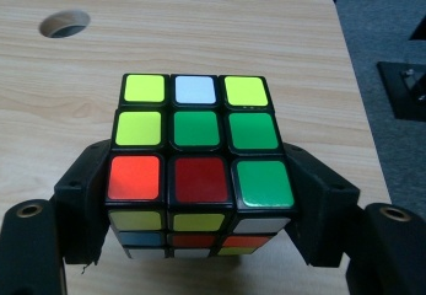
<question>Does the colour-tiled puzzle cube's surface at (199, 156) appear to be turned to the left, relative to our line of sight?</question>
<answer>No</answer>
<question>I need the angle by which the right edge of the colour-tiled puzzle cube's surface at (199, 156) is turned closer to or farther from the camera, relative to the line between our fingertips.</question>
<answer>Farther by 1 degree</answer>
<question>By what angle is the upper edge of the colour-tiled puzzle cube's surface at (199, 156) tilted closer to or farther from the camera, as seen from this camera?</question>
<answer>Farther by 28 degrees</answer>
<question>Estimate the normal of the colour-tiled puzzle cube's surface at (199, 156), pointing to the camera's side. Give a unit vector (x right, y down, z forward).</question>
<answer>(0.17, -0.50, -0.85)</answer>
